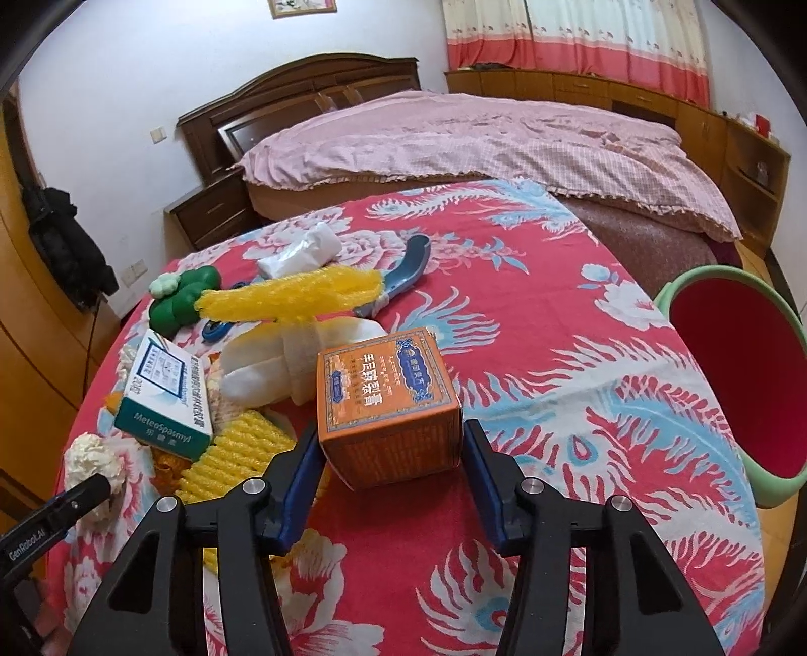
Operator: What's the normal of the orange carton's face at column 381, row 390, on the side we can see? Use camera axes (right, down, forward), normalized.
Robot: x=-0.08, y=-0.76, z=-0.64
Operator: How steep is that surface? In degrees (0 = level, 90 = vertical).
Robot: 7 degrees
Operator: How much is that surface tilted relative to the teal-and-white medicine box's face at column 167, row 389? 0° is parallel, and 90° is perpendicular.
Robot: 62 degrees
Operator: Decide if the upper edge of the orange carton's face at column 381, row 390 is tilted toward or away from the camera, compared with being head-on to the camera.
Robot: away
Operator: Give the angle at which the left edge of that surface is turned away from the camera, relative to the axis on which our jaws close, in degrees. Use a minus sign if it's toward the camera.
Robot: 6
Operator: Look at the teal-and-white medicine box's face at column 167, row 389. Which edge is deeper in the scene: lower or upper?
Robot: upper
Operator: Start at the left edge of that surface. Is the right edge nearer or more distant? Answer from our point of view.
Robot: more distant
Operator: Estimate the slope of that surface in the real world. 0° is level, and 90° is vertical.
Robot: 68 degrees
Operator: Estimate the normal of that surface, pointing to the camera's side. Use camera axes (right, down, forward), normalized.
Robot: x=0.61, y=-0.78, z=0.11
